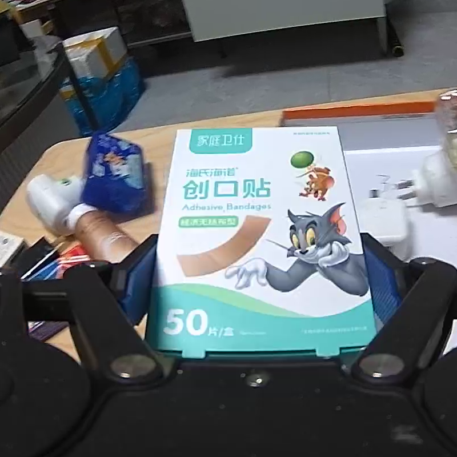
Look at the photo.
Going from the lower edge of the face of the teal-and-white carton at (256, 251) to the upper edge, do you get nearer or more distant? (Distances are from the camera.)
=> more distant
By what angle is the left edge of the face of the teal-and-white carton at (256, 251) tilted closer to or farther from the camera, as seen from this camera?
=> 0 deg
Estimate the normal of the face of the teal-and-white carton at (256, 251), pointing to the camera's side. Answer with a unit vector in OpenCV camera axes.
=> [-0.06, -0.58, -0.81]
